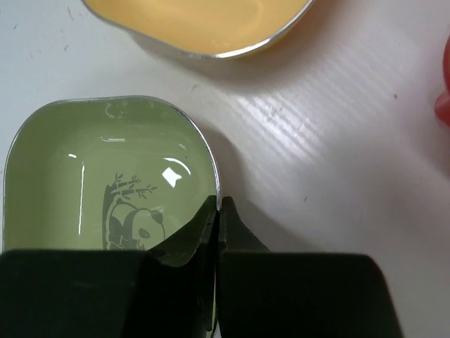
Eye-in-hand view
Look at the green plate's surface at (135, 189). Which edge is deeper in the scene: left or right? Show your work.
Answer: Normal (right, down, forward): [-0.32, 0.05, -0.95]
Result: the left edge
